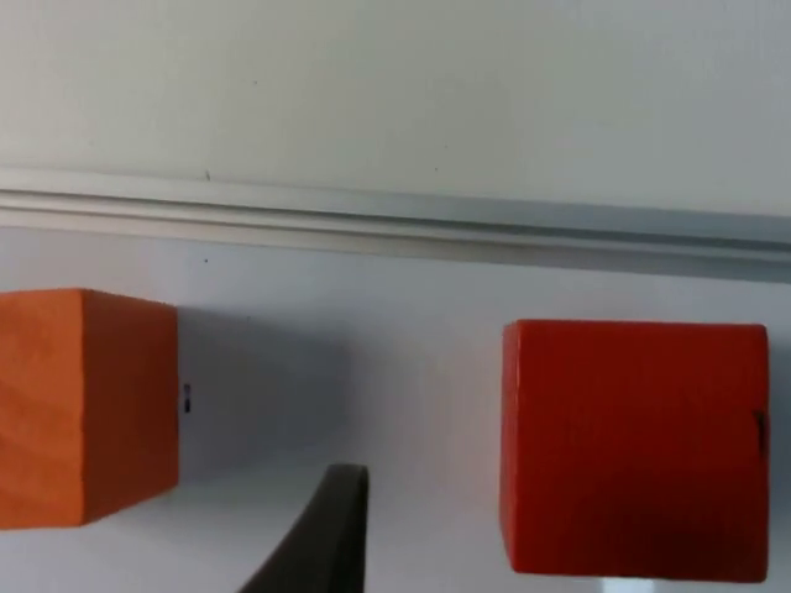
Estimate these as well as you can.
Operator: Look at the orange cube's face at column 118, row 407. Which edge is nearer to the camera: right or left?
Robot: left
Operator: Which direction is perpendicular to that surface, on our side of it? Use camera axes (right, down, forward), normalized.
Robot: x=0.99, y=-0.03, z=-0.11
